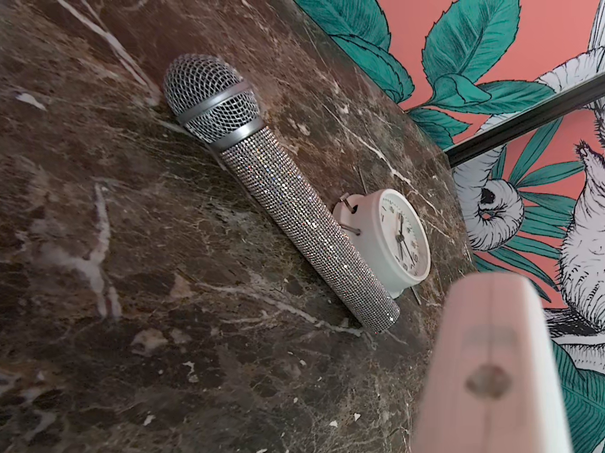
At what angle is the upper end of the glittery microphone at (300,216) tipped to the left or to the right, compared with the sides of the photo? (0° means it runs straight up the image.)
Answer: left by 39°
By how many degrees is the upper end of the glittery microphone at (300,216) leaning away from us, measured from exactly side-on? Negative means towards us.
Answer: -15
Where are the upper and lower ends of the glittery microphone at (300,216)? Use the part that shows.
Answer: (174,58) and (389,326)
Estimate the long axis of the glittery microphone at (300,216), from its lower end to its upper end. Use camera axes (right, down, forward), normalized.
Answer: [-0.59, -0.77, -0.25]
